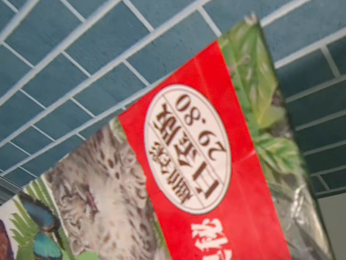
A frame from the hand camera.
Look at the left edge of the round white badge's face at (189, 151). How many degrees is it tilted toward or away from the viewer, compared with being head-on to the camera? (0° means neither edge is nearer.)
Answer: away by 50 degrees
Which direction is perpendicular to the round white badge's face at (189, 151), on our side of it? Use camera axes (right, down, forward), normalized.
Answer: [-0.79, 0.07, -0.61]
